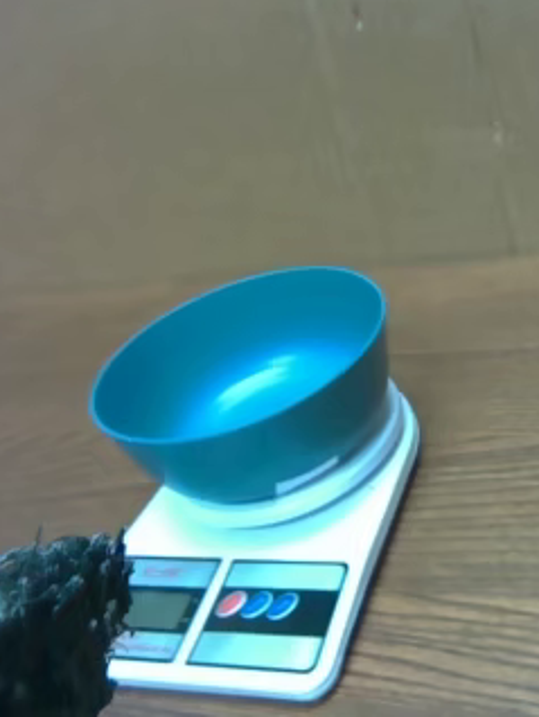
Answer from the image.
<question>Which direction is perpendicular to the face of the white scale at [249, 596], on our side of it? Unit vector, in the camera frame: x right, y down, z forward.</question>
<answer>x=-0.38, y=-0.75, z=-0.55</answer>
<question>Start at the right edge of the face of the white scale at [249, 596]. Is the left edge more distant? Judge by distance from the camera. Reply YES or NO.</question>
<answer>YES</answer>
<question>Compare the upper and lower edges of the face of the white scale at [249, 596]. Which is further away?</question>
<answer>The upper edge.</answer>
